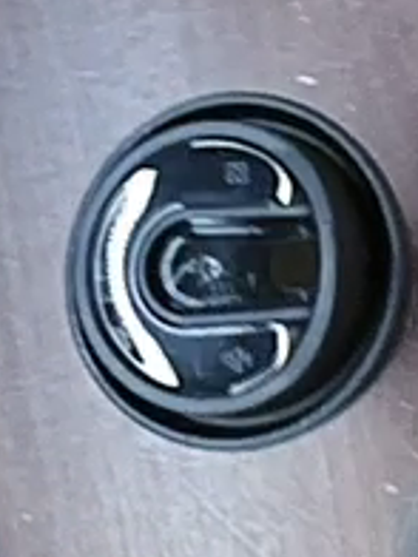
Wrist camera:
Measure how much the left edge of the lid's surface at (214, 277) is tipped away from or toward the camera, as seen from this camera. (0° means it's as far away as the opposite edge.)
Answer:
Away by 21°
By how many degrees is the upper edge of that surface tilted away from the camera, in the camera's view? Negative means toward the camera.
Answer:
4
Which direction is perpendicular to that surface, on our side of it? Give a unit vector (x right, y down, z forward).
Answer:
[-0.36, -0.06, -0.93]
